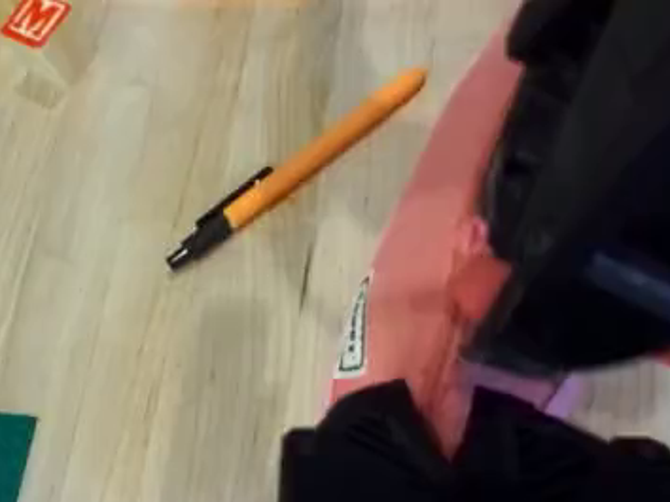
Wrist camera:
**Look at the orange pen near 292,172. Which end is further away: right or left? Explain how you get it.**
Ends: right 427,74; left 167,263
Axis, left to right (right, down, forward): [0.79, -0.57, 0.20]
Result: The right end

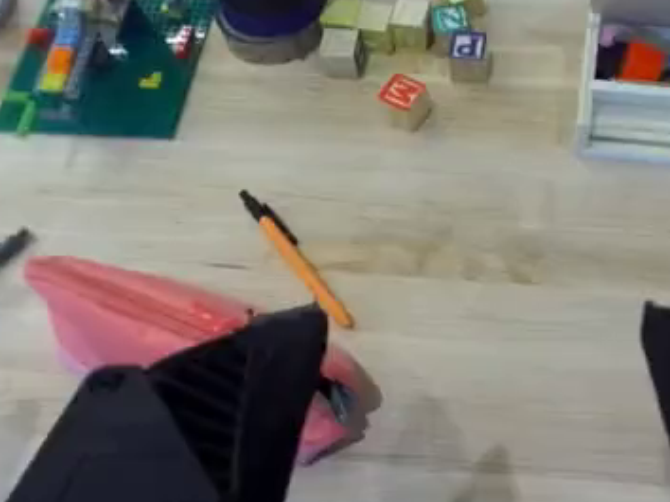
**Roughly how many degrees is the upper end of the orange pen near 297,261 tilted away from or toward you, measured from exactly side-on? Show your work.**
Ends: upper 244,189; lower 349,329
Axis, lower to upper (right, down, forward): [-0.53, -0.70, 0.47]
Result: 30 deg away from me

